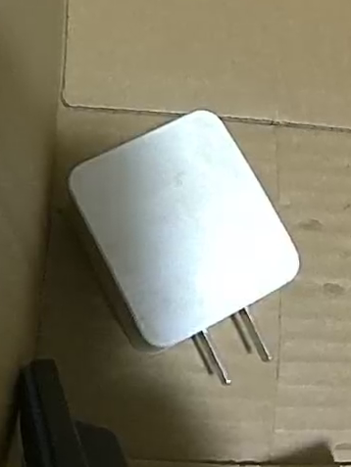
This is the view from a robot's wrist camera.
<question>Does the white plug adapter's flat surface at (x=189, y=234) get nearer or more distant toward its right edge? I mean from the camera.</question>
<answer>More distant.</answer>
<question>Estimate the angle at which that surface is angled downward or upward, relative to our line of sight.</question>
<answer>Up by 15 degrees.</answer>
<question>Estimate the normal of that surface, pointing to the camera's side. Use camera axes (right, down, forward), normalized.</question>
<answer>x=0.17, y=-0.26, z=-0.95</answer>
